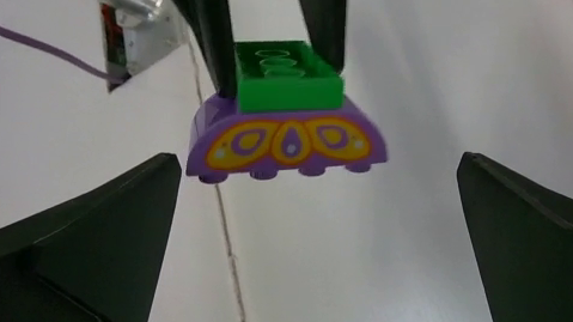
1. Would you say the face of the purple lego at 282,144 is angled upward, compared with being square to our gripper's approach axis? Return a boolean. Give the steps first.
Normal (right, down, forward): [0.13, 0.45, -0.88]
Fingers: [0.04, -0.83, 0.55]
Result: true
